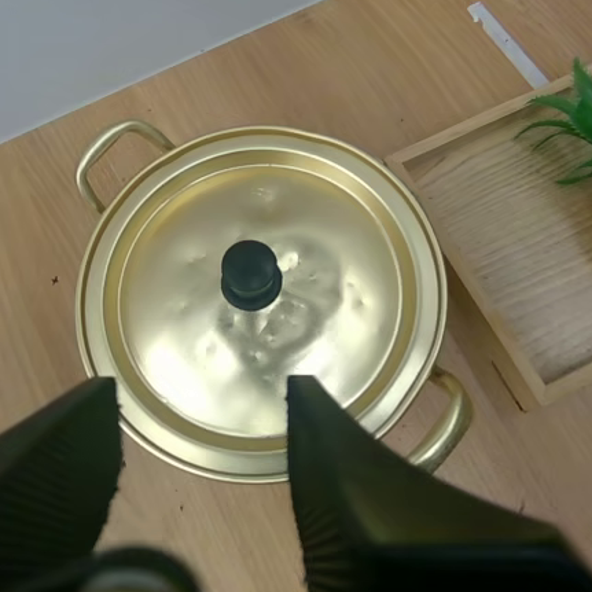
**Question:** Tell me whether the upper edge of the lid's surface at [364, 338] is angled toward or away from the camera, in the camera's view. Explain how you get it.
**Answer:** Normal (right, down, forward): [-0.05, -0.30, -0.95]
Result: away

